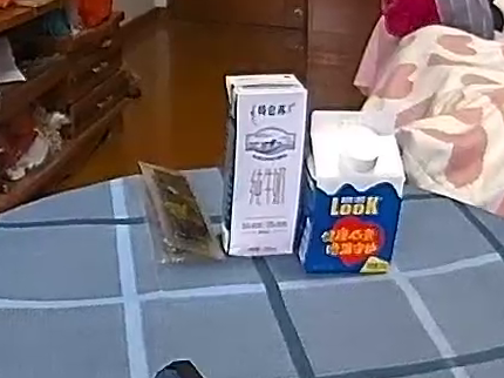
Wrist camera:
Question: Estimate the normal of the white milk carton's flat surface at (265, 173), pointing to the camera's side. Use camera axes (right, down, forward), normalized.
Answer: (0.20, 0.43, -0.88)

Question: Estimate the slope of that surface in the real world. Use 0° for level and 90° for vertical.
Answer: 89 deg.

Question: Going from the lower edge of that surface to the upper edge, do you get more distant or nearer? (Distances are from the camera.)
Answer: Nearer.

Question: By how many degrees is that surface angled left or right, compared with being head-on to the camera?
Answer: Right by 14 deg.

